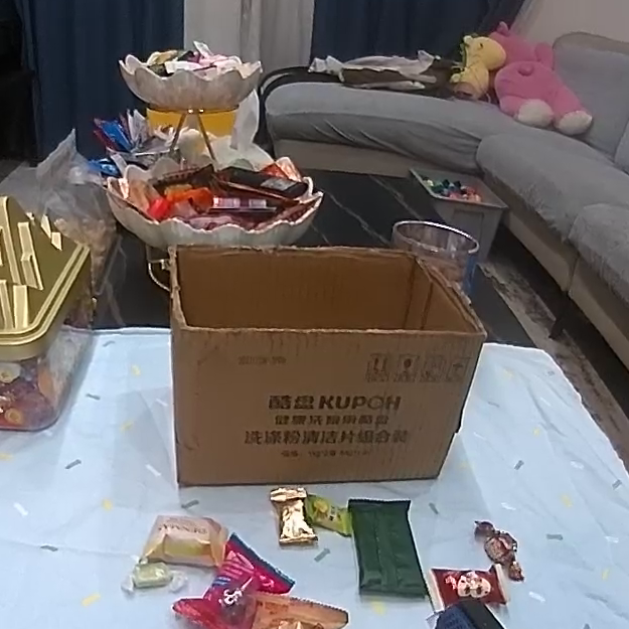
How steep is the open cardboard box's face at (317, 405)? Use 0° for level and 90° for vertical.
90°
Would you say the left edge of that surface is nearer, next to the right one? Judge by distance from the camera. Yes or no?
Yes
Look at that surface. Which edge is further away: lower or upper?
Lower
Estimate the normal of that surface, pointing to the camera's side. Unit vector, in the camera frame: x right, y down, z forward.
x=0.19, y=0.50, z=-0.84
